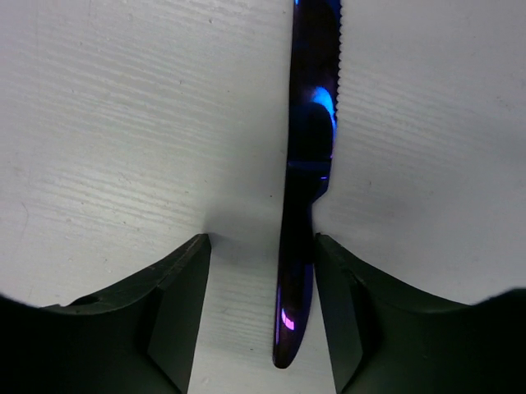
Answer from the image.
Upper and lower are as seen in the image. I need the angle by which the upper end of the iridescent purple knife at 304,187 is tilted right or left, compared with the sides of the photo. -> 6 degrees right
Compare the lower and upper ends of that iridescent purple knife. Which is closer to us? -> The upper end
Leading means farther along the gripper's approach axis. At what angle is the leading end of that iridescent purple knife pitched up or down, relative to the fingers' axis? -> 61 degrees up
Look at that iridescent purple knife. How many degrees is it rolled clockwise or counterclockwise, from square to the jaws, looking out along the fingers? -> 4 degrees clockwise
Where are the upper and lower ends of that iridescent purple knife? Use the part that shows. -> 322,0 and 285,368
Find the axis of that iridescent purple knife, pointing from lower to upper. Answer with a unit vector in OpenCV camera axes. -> x=0.05, y=-0.94, z=-0.35
